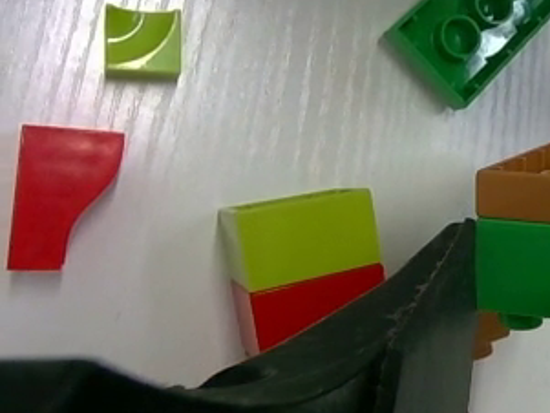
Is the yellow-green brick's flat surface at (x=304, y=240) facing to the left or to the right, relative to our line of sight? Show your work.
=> Normal (right, down, forward): [0.15, 0.01, -0.99]
Result: right
